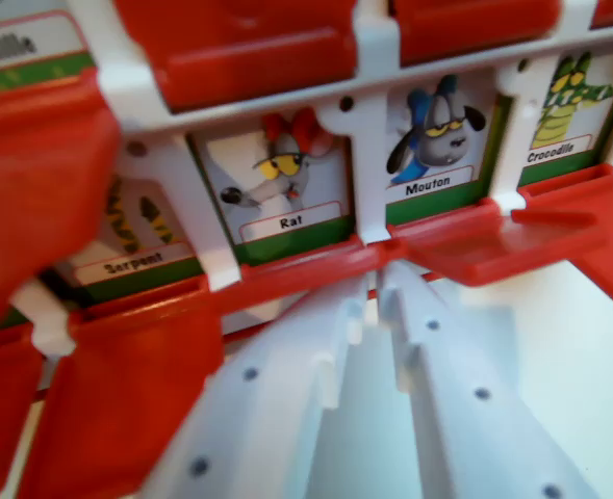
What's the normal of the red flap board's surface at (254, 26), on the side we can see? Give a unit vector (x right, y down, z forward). (0.19, 0.59, -0.78)
